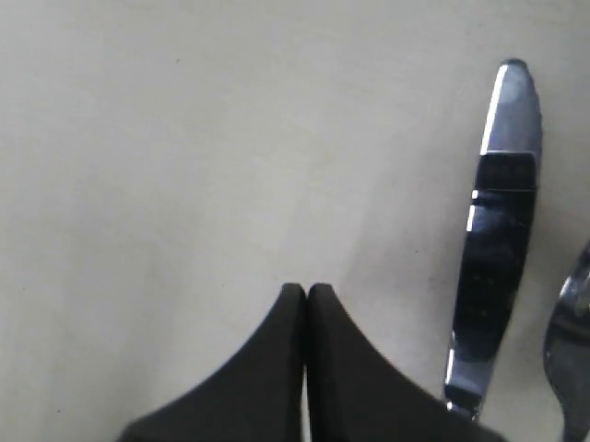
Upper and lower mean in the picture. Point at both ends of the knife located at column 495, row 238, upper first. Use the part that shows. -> column 525, row 59 and column 465, row 417
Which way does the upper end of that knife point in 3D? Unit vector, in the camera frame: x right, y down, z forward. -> (0.11, -0.98, -0.17)
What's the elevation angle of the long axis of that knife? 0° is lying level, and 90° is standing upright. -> 0°
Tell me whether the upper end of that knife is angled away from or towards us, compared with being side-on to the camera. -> Towards
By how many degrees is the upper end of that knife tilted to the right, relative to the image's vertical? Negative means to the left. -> 9
